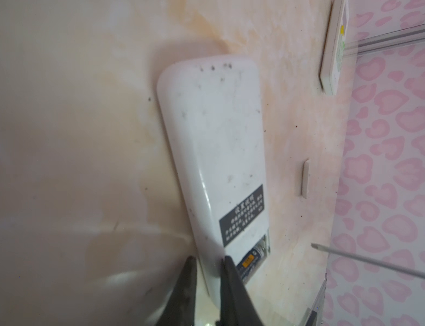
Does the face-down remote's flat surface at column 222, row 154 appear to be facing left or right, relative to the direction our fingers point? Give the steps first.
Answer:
Normal (right, down, forward): [0.69, 0.14, -0.71]
Fingers: [-0.04, -0.45, 0.89]
Result: right
